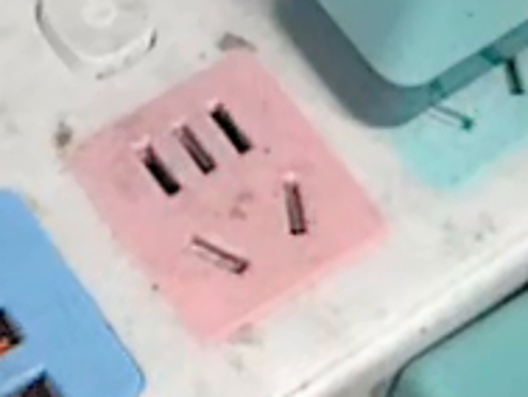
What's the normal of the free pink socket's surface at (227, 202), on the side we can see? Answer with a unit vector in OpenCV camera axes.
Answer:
[0.19, -0.51, -0.84]
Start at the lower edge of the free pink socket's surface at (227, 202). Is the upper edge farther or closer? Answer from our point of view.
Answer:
Farther.
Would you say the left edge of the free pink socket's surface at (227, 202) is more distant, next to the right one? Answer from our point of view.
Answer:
No.
